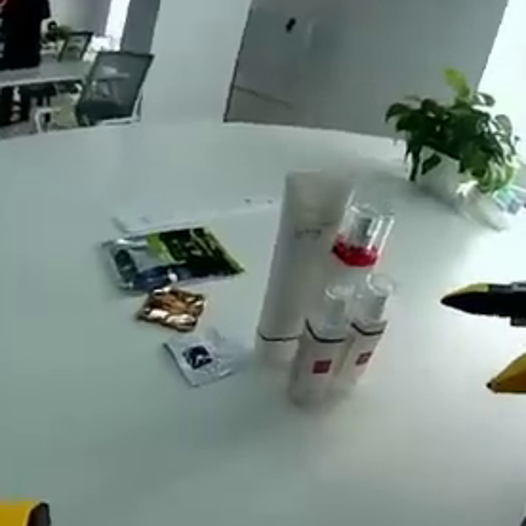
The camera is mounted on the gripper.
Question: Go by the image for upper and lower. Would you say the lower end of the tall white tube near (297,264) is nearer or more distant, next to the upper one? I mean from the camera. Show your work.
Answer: Ends: lower (270,359); upper (324,170)
Axis, upper to lower (right, down, forward): [-0.20, 0.86, 0.47]
Result: more distant

